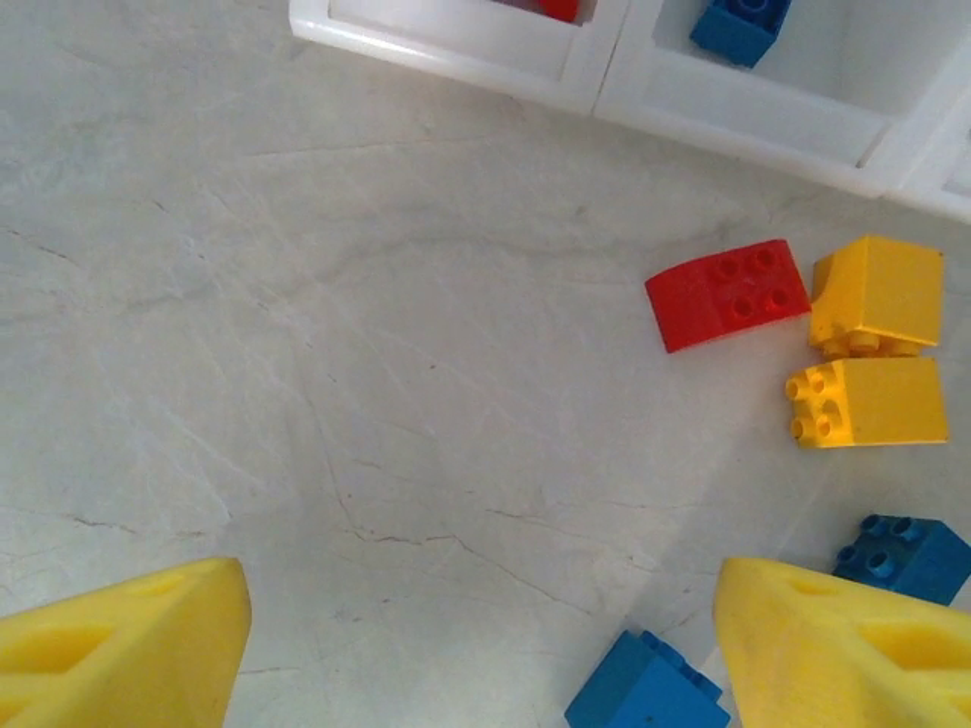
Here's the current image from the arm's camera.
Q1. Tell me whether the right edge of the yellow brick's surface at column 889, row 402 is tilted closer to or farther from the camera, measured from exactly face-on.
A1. farther

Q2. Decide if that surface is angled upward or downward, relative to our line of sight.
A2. up

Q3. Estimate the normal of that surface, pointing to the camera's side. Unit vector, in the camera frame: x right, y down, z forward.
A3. x=0.09, y=-0.17, z=-0.98

